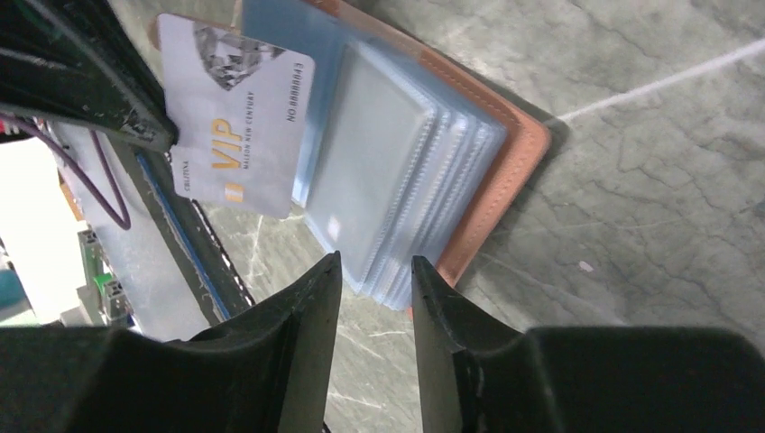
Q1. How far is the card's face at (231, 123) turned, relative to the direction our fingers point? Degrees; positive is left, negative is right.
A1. 0

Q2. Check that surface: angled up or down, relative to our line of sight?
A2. down

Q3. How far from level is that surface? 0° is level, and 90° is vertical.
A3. 45 degrees

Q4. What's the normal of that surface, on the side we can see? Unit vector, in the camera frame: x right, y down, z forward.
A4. [-0.01, 0.69, -0.73]

